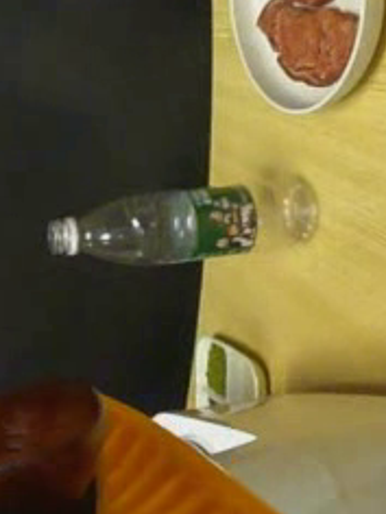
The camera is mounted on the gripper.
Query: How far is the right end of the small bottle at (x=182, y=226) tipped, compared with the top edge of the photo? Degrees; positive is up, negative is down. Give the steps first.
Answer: Ends: right (x=317, y=208); left (x=46, y=240)
Result: 7
